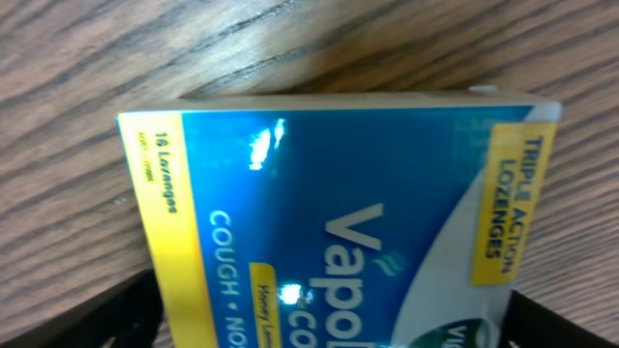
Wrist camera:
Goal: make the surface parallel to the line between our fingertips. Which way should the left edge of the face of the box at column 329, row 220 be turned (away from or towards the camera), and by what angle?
Turn it 4° towards the camera.
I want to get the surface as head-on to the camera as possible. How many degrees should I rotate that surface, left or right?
Turn it 1° right.
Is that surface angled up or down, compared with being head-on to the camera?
Down.
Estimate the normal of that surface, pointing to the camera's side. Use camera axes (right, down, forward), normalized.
[-0.07, 0.36, -0.93]
